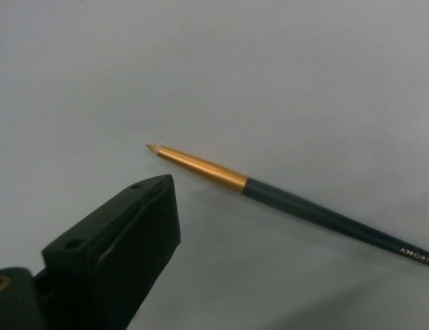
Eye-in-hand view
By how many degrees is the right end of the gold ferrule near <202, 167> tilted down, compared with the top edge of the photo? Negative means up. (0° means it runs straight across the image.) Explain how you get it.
Ends: right <245, 184>; left <156, 148>
Result: 22
